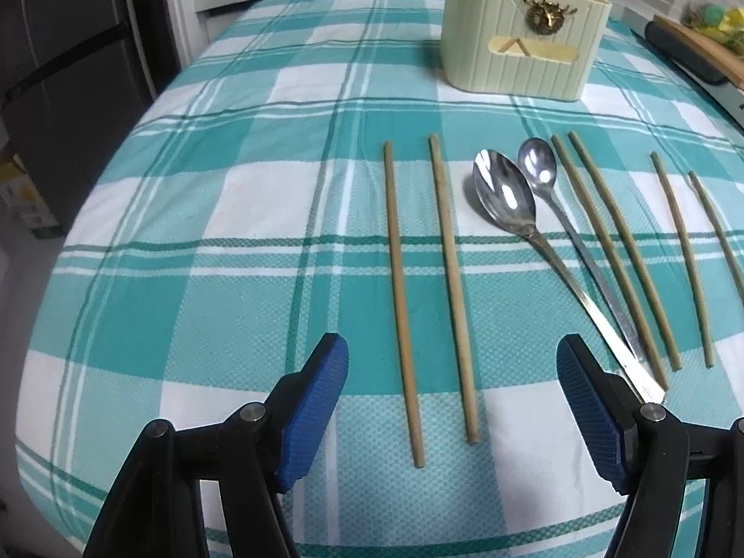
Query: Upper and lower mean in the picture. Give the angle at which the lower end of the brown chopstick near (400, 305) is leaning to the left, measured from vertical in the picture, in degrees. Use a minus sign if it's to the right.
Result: -6
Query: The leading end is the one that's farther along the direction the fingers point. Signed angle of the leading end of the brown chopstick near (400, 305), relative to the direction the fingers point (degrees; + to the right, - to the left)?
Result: -11
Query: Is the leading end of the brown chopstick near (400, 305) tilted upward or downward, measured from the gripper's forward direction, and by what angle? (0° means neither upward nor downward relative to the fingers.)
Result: up by 36°
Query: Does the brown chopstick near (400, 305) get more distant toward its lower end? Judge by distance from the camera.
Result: no
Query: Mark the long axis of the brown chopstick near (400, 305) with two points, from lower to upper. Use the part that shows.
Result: (421, 467) and (387, 141)
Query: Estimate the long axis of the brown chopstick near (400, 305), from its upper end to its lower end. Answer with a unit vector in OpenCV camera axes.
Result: (0.03, 0.83, -0.56)
